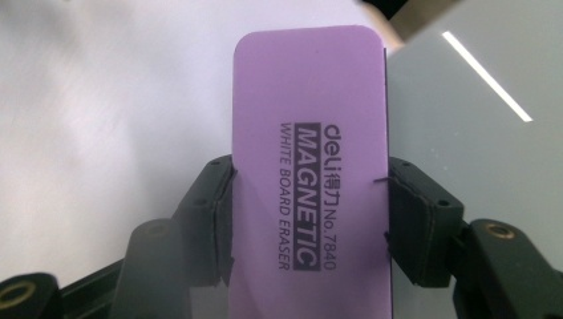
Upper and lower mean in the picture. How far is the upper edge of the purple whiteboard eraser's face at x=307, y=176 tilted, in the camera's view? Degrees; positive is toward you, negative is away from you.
-3

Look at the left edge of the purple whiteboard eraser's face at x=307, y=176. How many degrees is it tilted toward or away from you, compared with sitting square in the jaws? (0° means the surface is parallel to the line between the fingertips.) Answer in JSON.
{"direction": "away", "degrees": 7}

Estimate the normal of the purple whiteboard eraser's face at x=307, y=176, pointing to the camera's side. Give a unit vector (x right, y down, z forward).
x=-0.12, y=-0.11, z=-0.99

